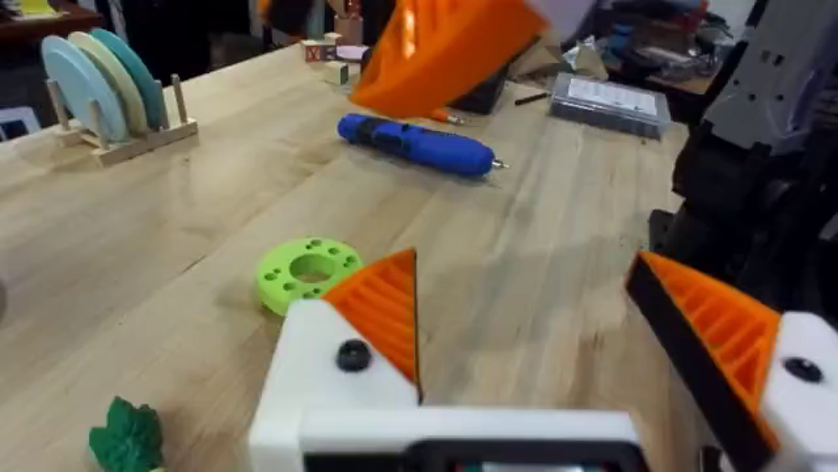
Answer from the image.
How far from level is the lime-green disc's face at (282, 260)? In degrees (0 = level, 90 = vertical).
1 degree
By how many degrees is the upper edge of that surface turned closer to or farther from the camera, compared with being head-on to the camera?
52 degrees farther
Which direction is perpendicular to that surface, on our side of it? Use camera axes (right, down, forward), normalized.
x=0.11, y=-0.82, z=-0.57
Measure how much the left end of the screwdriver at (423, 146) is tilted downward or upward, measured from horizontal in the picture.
15 degrees up
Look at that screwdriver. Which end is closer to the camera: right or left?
right
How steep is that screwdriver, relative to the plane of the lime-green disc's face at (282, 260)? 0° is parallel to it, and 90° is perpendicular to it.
1 degree
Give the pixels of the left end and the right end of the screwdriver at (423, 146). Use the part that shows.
(338, 123) and (507, 167)
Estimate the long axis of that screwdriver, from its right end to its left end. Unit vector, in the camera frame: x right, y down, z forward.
x=-0.92, y=-0.29, z=0.26
